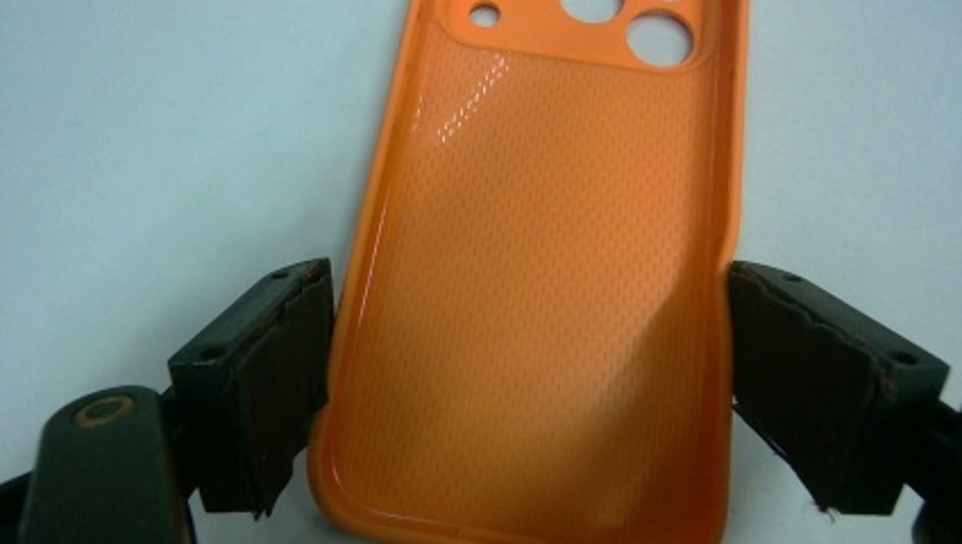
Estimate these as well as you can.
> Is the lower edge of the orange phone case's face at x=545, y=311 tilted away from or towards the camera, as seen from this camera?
towards the camera
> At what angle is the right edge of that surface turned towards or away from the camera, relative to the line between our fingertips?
1 deg towards the camera
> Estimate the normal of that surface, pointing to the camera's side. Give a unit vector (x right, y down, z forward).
[-0.01, -0.25, -0.97]
